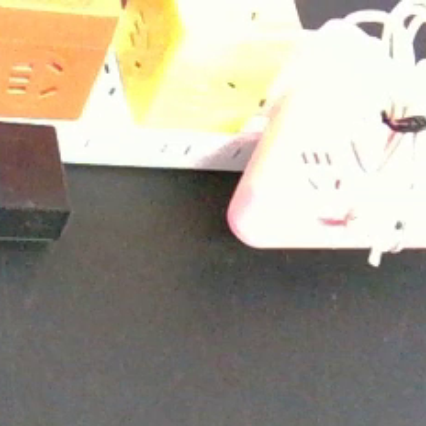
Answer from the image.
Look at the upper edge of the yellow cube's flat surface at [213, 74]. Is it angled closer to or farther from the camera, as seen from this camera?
closer

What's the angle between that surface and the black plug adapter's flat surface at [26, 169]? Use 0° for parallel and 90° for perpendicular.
89°

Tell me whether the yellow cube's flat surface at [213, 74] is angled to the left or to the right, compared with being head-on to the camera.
right

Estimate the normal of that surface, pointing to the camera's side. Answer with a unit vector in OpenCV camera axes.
[0.27, 0.82, -0.50]

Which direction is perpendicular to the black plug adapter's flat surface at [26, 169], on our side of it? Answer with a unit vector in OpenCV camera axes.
[0.43, -0.55, -0.71]

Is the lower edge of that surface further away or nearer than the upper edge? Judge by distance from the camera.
nearer

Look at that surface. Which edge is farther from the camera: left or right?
right

